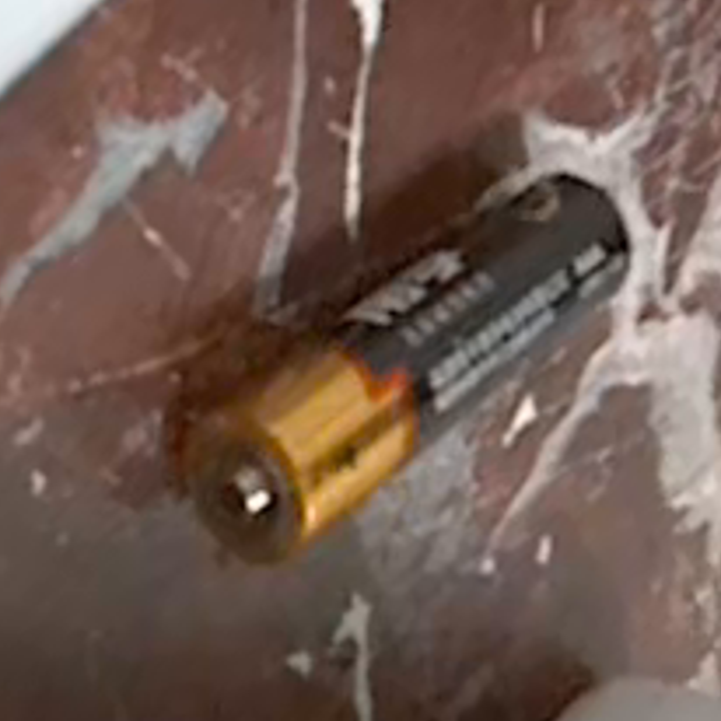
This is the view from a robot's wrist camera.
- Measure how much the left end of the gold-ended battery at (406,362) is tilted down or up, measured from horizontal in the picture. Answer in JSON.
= {"direction": "down", "degrees": 38}
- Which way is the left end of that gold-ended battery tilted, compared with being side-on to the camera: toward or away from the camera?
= Toward
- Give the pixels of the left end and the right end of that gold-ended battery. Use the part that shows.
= (204,521) and (614,198)
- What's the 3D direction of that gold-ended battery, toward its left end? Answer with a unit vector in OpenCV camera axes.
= (-0.57, 0.41, -0.71)
